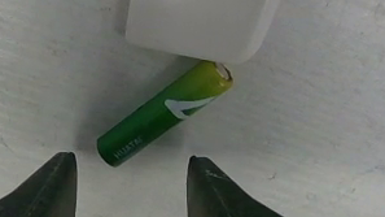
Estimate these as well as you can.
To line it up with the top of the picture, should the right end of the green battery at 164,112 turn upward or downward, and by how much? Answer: Turn it downward by 36°.
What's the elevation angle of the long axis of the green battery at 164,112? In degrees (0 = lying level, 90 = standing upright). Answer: 0°.
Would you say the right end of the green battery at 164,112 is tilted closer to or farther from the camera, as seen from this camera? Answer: Closer to the camera.
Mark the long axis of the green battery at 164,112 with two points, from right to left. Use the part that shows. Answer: 226,66 and 102,158
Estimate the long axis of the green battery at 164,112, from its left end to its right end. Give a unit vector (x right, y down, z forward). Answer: x=0.76, y=-0.55, z=-0.36
